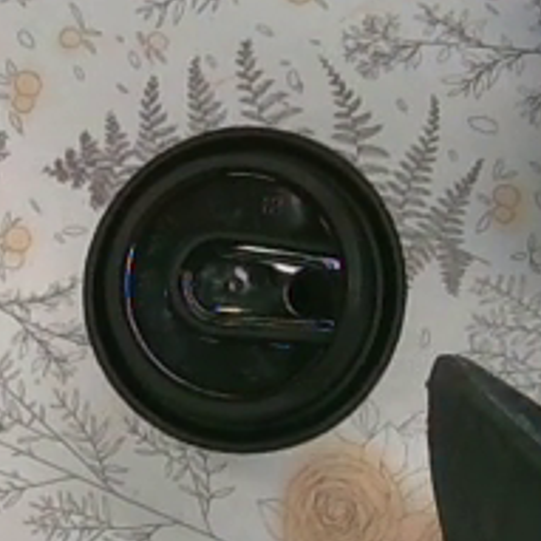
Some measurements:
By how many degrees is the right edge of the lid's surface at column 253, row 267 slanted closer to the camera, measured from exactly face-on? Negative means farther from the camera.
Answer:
5
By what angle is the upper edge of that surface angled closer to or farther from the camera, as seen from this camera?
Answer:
7 deg farther
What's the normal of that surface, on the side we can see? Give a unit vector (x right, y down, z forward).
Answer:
(-0.08, -0.12, -0.99)
